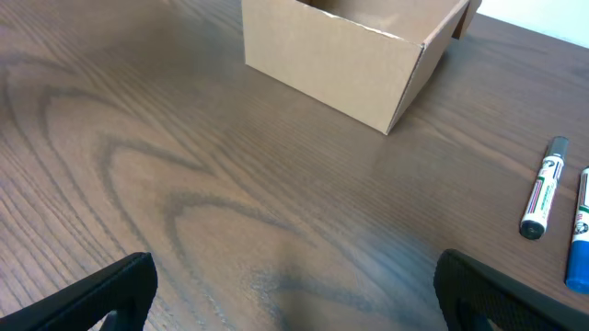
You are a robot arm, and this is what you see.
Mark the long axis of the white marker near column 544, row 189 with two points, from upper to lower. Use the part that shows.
column 560, row 137 and column 529, row 239

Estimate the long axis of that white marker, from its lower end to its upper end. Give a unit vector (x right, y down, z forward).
(0.63, -0.58, 0.52)

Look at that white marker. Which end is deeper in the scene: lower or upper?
the upper end

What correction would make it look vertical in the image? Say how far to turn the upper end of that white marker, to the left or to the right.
turn it 17° to the left

